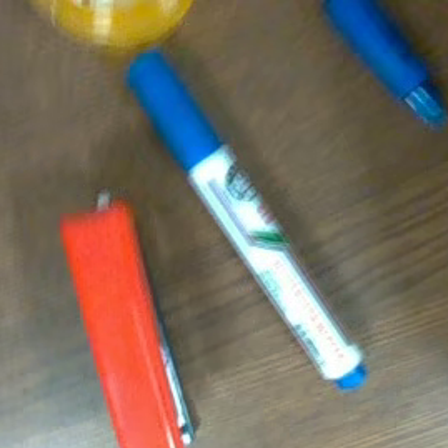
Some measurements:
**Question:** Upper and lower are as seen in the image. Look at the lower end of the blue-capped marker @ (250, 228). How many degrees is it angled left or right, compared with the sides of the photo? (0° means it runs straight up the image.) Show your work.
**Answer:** Ends: lower (356, 388); upper (137, 57)
Result: 33 degrees right

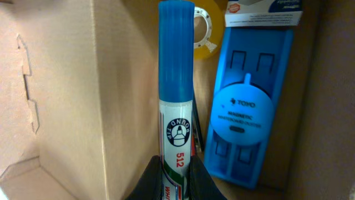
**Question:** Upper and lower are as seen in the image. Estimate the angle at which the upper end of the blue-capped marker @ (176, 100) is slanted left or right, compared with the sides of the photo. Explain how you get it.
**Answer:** Ends: upper (177, 0); lower (174, 199)
Result: 1 degree right

